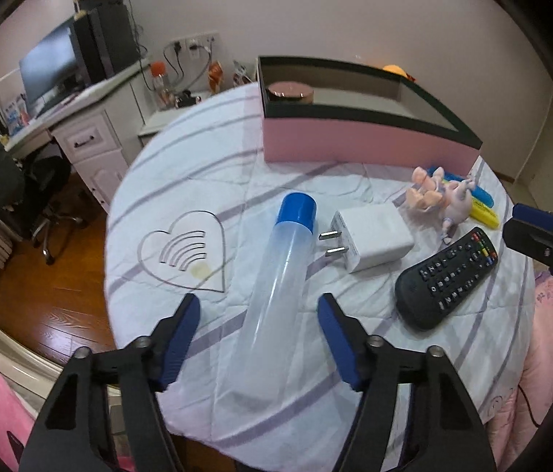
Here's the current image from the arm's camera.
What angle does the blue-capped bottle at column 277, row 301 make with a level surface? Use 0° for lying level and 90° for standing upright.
11°

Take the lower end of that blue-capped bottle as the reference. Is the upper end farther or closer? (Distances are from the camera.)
farther

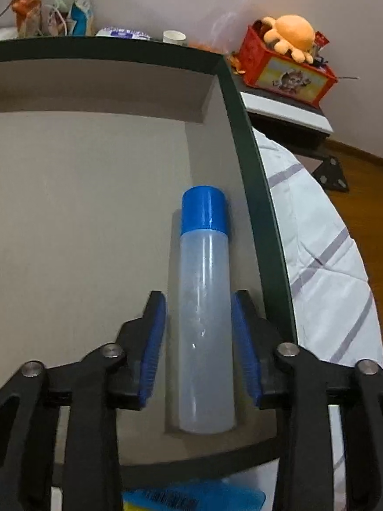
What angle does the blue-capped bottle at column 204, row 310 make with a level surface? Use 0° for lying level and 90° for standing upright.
0°

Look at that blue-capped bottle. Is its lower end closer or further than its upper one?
closer

